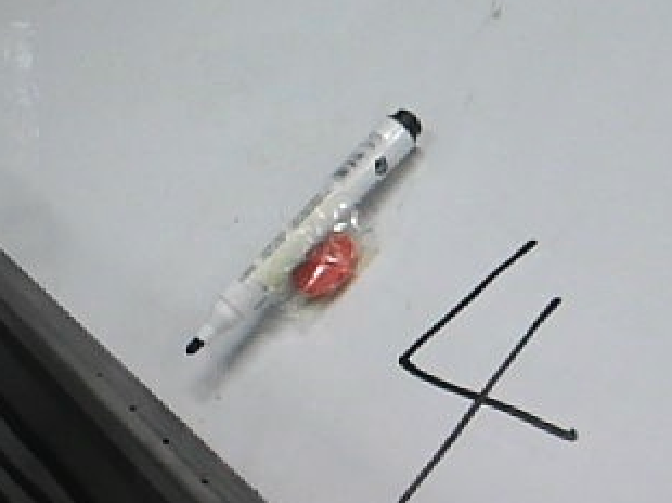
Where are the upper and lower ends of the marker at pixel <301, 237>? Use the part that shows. <415, 115> and <190, 355>
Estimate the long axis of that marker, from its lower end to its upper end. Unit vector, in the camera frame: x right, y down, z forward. [0.68, -0.72, 0.10]
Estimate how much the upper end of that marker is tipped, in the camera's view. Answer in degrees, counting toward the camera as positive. -5
